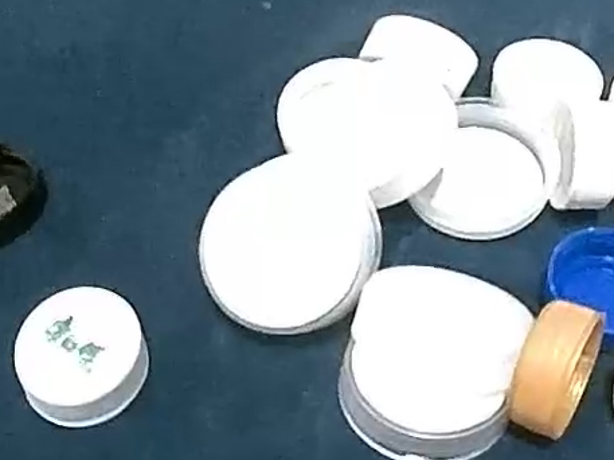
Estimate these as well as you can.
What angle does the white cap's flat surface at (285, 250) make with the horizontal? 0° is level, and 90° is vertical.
12°
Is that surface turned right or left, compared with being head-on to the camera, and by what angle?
left by 3°
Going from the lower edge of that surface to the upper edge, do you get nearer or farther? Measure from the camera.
farther
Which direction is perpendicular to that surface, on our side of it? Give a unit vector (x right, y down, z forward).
(-0.03, -0.38, -0.93)
